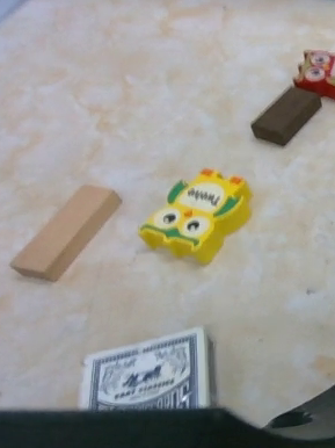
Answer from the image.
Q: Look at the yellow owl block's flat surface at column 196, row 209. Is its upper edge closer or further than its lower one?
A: Further.
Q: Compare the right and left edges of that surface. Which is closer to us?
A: The right edge.
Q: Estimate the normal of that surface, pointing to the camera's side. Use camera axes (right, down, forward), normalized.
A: x=-0.37, y=-0.62, z=-0.69
